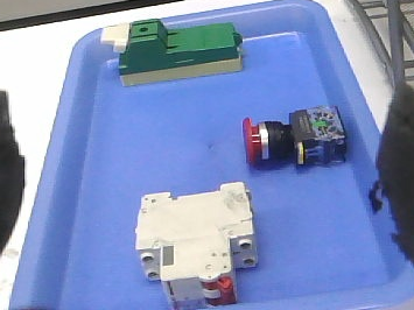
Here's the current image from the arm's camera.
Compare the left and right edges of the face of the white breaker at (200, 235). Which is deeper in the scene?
The left edge
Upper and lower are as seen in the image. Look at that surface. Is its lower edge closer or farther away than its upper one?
Closer
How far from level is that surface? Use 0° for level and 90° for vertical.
1°
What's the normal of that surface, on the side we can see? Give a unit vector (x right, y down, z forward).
(-0.14, -0.66, -0.73)
